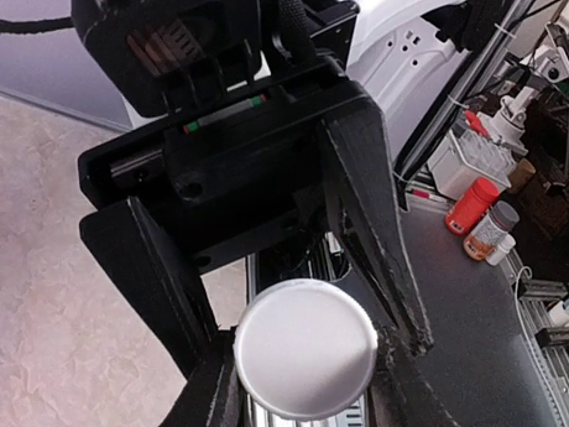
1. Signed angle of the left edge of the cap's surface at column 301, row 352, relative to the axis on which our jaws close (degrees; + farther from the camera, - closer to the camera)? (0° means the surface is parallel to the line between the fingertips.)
-2
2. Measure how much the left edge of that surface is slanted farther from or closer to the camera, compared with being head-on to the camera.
Closer by 2°
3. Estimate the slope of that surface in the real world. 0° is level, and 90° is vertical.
40°
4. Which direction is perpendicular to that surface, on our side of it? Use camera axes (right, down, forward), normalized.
x=0.00, y=-0.21, z=-0.98
